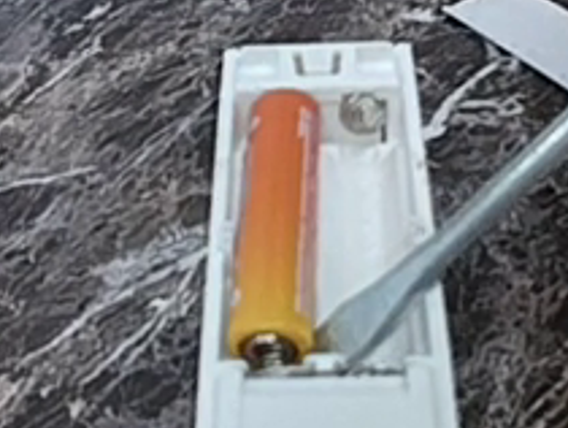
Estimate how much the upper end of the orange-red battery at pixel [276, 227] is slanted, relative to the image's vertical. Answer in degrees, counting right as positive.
5
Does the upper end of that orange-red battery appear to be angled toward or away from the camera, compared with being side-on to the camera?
Away
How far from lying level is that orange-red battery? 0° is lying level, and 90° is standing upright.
6 degrees
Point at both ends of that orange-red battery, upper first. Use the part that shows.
[288, 90] and [265, 365]
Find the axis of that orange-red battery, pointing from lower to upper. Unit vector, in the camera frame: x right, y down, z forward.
(0.06, -0.75, 0.66)
